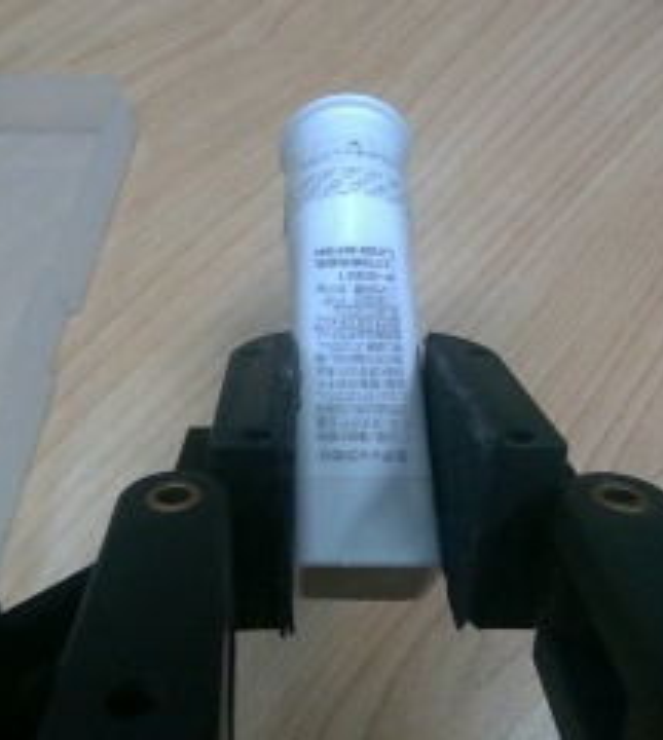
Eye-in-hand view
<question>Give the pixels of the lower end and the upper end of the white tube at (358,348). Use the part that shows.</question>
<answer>(367,596) and (349,95)</answer>
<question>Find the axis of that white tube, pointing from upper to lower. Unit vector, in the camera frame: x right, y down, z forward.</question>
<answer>x=0.02, y=0.91, z=-0.41</answer>
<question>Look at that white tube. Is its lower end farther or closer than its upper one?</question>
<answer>Closer.</answer>
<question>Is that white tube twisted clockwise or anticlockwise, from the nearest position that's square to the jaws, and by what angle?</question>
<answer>0°.</answer>
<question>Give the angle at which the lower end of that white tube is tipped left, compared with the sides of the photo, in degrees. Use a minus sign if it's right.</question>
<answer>-2</answer>
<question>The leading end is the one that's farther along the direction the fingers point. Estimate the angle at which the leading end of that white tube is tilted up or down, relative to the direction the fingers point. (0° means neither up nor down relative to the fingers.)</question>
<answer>49° up.</answer>
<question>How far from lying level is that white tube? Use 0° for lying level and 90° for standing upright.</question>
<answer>5°.</answer>
